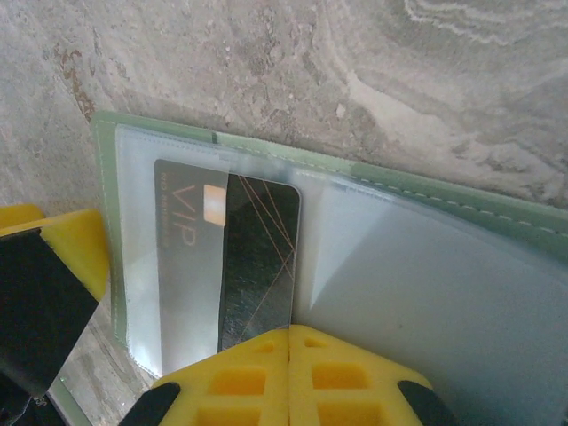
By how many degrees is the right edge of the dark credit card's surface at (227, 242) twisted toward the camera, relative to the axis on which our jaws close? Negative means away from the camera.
34
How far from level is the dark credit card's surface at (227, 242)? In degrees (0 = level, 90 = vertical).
3°.
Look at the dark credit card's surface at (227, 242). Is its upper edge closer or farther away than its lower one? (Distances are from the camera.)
Closer.
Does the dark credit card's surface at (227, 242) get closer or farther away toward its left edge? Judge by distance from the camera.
Farther away.
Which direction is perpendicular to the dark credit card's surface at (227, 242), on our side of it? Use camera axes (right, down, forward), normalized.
(-0.57, 0.18, -0.80)
